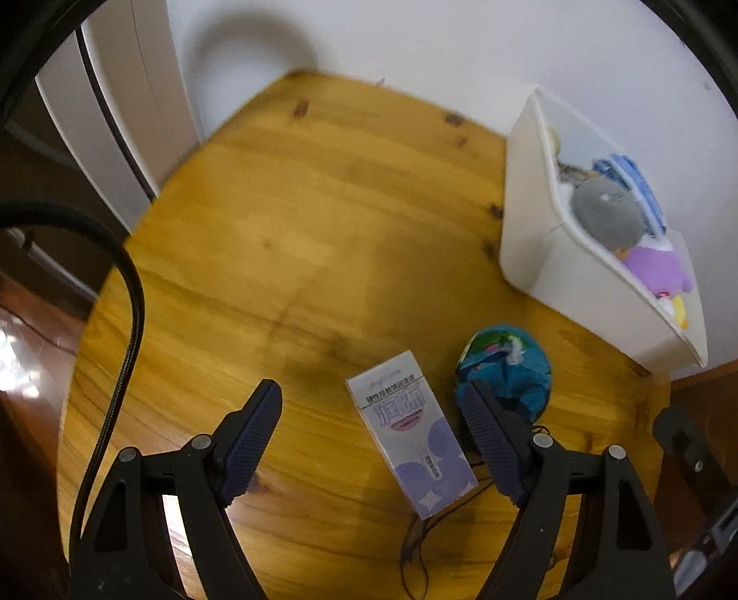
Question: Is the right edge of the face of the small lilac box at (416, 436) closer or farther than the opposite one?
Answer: Farther

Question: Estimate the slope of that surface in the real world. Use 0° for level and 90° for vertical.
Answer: 3 degrees

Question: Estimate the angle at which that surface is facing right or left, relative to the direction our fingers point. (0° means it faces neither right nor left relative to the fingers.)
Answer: 6 degrees right

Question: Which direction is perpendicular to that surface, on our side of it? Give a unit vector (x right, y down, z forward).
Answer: (0.10, -0.34, -0.93)

